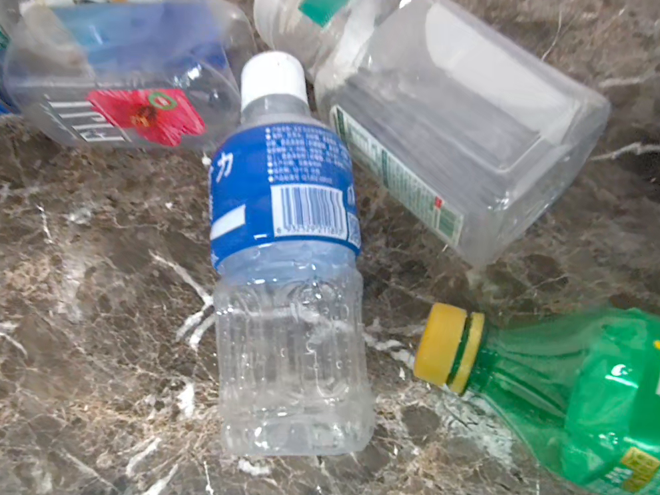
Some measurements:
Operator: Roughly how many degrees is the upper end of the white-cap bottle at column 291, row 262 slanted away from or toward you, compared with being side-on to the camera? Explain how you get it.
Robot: Ends: upper column 269, row 52; lower column 311, row 456
Axis, lower to upper (right, down, forward): (-0.13, -0.96, 0.25)
Result: Away from me by 16°
